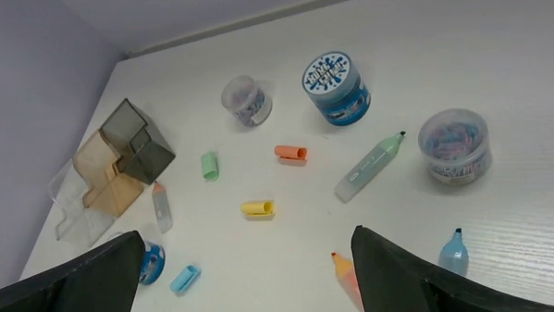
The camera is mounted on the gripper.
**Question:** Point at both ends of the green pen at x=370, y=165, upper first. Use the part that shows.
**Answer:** x=404, y=131 and x=338, y=196

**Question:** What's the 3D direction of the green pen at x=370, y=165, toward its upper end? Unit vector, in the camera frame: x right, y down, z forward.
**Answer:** x=0.68, y=-0.73, z=-0.07

